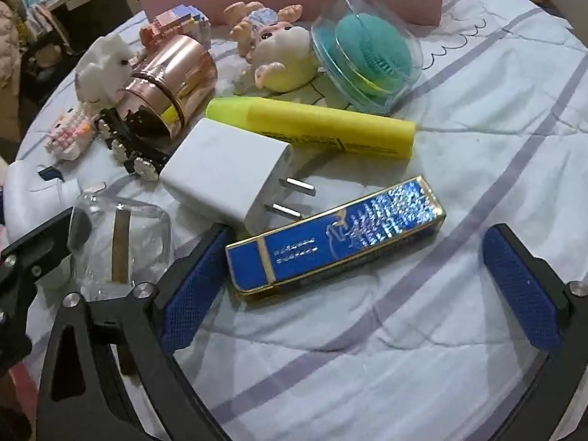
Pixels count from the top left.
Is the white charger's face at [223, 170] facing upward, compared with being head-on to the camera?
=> Yes.
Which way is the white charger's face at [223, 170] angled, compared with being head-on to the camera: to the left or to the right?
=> Left.
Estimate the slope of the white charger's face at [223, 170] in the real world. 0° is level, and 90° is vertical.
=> 2 degrees.
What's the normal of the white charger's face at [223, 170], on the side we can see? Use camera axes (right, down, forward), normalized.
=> [-0.19, -0.40, -0.90]
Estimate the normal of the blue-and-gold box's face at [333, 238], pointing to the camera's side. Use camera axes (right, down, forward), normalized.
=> [-0.18, -0.34, -0.92]
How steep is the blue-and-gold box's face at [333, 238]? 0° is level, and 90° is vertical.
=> 6 degrees.
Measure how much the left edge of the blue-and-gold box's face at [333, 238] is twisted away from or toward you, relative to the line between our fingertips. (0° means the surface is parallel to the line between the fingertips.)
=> 0 degrees.
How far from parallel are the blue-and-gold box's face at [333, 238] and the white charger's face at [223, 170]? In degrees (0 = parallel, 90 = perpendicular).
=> 4 degrees.
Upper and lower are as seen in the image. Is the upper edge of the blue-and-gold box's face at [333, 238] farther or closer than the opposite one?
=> Farther.
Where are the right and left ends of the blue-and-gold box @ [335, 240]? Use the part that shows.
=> [437, 196] and [231, 277]
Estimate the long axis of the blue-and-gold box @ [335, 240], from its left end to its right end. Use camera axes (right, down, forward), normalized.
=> [0.93, -0.35, -0.06]
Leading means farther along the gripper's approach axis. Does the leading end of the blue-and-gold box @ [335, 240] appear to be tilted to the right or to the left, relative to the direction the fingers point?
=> Right.
